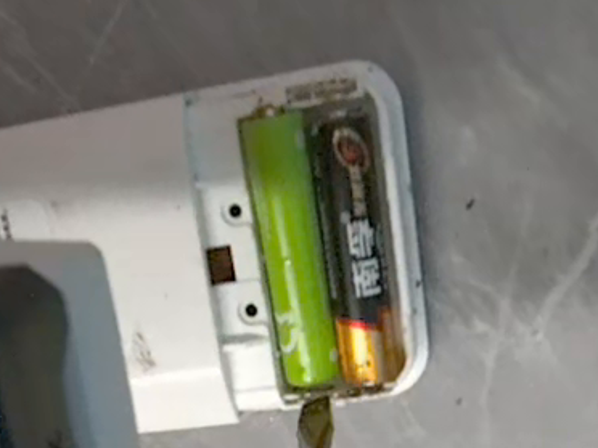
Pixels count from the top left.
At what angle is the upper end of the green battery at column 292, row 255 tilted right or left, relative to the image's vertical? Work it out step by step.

Ends: upper column 265, row 111; lower column 317, row 392
Result: Left by 10°

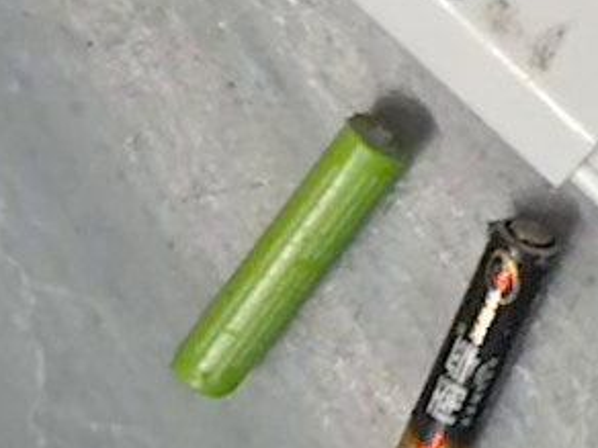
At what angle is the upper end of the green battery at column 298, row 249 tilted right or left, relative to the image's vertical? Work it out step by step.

Ends: upper column 396, row 123; lower column 190, row 387
Result: Right by 38°

